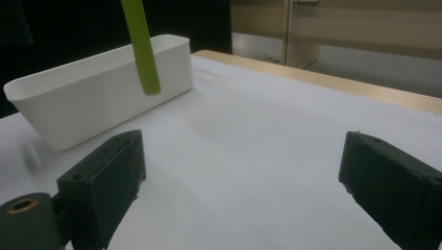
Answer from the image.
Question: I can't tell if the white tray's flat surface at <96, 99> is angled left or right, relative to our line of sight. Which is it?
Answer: Right

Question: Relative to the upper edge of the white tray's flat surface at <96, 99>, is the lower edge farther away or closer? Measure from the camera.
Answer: Farther away

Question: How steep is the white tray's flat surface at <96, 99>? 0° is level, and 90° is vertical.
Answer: 89 degrees

